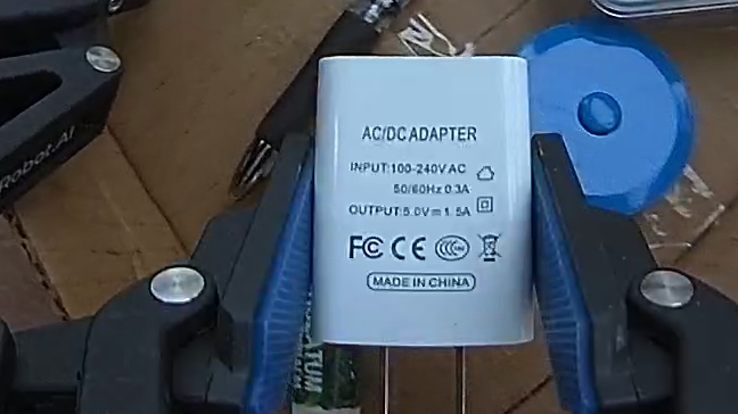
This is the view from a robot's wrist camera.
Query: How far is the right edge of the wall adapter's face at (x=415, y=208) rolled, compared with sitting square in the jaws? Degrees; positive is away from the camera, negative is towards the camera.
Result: 1
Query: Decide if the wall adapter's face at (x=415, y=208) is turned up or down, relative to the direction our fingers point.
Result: up
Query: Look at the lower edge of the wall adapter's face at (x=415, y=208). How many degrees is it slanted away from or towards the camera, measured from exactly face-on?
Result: 0 degrees
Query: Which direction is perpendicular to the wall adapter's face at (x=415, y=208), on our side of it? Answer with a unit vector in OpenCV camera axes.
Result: [-0.06, 0.00, -1.00]
